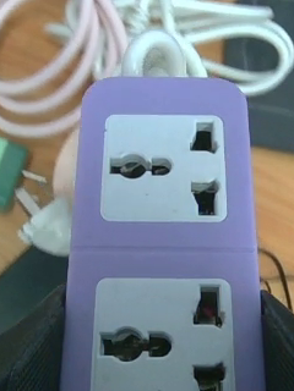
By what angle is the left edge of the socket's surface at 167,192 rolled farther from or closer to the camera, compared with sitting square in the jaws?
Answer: 0°
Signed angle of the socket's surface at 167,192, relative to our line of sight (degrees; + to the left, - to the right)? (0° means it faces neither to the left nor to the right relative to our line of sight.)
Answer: 1
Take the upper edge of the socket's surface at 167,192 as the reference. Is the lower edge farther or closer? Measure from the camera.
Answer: Closer
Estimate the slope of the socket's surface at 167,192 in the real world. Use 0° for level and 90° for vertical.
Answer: 22°
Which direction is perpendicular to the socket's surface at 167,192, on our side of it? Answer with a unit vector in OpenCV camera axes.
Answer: x=-0.05, y=-0.43, z=-0.90
